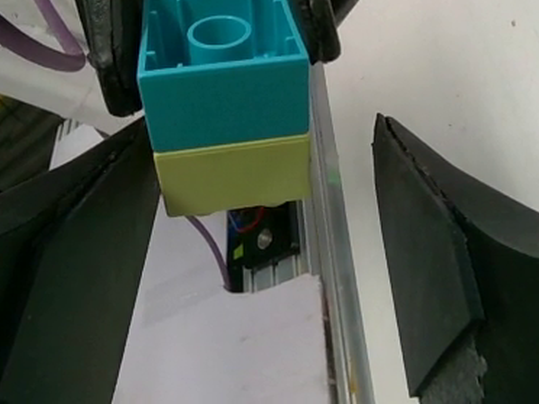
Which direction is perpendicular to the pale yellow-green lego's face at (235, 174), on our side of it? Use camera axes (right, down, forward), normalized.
(0.12, 0.75, -0.65)

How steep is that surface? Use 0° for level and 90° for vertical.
84 deg

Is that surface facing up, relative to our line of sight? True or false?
false

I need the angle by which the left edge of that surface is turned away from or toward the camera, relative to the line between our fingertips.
9 deg toward the camera

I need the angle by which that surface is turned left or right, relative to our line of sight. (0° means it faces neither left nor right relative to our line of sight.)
6 deg right

